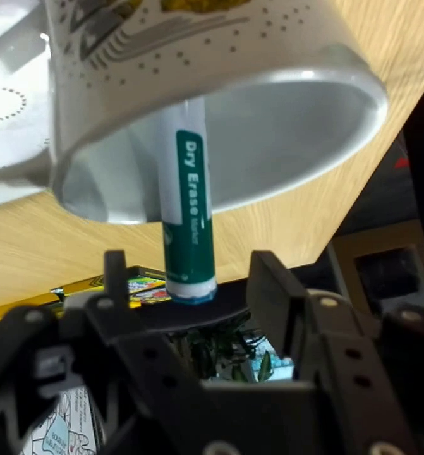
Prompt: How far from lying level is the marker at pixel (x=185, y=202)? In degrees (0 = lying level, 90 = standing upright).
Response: 60°.

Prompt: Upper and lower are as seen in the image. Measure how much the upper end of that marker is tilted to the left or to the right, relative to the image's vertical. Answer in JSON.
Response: {"direction": "left", "degrees": 4}

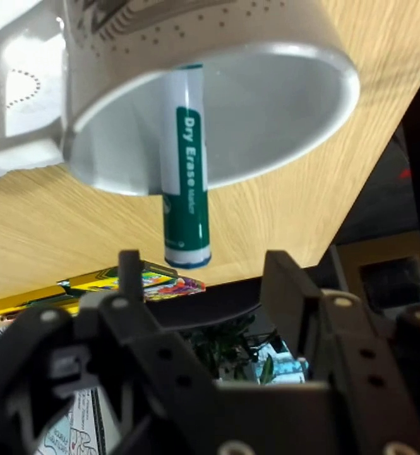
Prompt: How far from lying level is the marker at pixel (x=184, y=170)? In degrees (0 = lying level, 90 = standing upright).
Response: 54°.

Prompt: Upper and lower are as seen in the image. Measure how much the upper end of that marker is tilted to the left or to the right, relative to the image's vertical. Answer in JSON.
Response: {"direction": "none", "degrees": 0}

